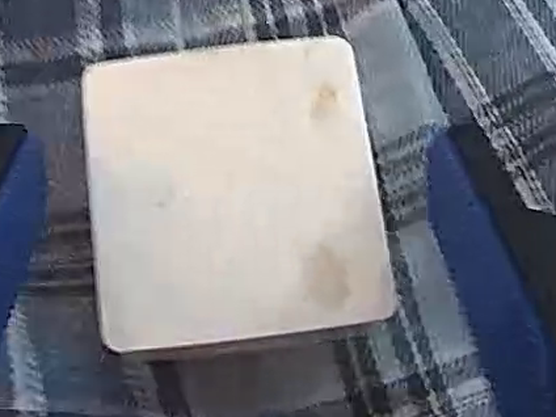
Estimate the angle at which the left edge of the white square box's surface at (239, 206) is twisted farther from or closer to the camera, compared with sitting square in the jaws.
Farther from the camera by 2°
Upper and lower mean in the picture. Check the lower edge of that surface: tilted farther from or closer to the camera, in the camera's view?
Closer to the camera
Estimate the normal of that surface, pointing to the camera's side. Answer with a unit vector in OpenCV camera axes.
(0.02, -0.26, -0.96)
